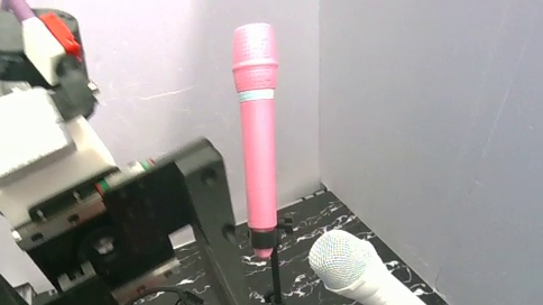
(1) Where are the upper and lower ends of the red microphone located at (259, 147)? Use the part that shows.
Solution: (252, 23) and (264, 257)
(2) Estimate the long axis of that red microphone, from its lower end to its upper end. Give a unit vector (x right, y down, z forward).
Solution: [-0.06, -0.99, -0.09]
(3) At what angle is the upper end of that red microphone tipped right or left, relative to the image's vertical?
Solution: 3° left
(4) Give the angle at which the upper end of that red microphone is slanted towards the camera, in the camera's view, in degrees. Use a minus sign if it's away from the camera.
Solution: 5
